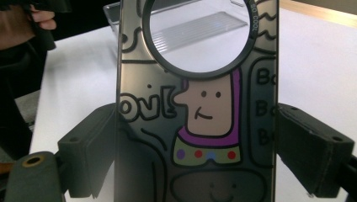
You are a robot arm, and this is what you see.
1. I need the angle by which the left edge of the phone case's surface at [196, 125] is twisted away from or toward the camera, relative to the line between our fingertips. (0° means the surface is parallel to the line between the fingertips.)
away from the camera by 2 degrees
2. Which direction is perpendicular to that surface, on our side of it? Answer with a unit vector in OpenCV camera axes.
[-0.02, -0.02, -1.00]
